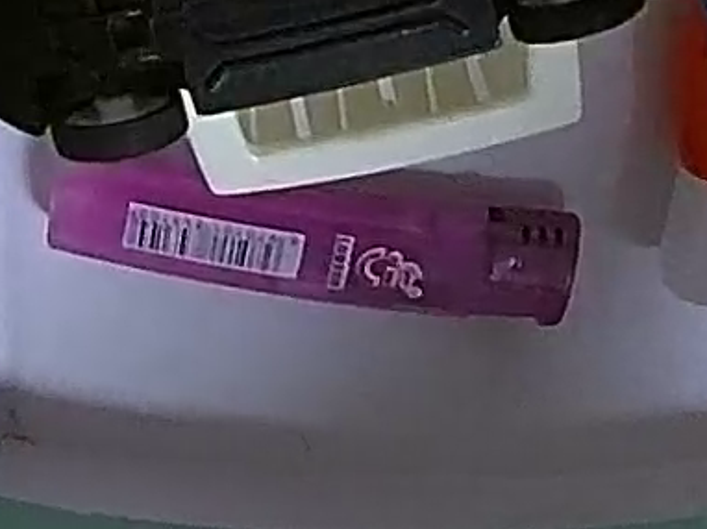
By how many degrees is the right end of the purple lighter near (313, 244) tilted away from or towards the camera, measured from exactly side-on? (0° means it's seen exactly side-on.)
Away by 3°.

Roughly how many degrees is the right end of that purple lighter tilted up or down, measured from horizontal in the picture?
Down by 7°.

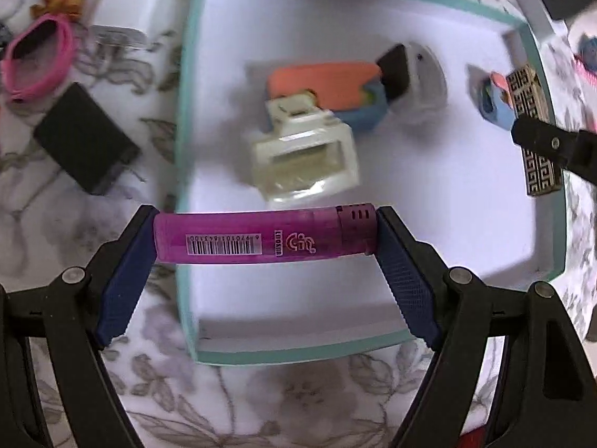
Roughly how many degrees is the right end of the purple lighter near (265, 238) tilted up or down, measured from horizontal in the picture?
Up by 3°.

